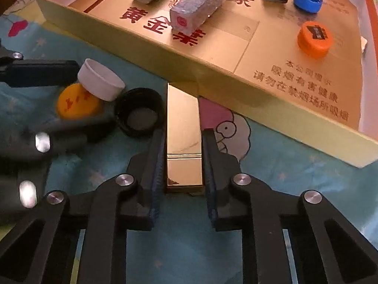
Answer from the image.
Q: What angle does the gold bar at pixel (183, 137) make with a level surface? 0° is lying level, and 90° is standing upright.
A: 3 degrees
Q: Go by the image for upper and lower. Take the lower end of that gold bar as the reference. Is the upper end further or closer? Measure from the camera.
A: Further
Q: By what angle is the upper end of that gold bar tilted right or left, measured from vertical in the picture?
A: Left by 3 degrees
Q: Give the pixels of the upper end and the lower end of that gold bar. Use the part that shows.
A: (181, 82) and (186, 192)
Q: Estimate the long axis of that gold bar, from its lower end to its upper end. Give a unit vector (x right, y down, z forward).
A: [-0.05, -0.95, 0.30]
